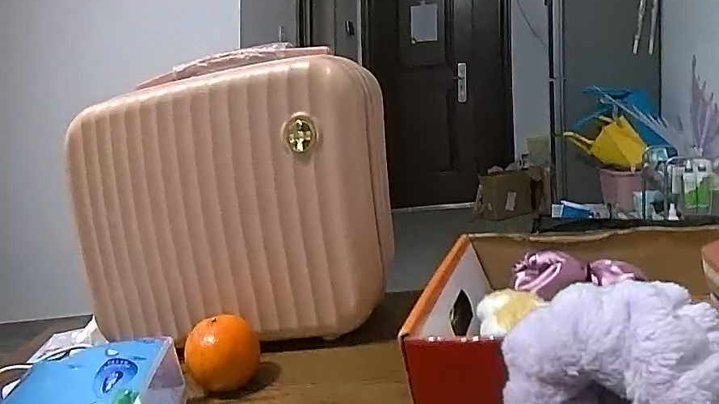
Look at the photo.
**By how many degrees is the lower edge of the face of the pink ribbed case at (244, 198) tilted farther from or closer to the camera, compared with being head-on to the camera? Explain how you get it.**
Normal (right, down, forward): [-0.19, 0.18, -0.96]
Result: farther from the camera by 11 degrees

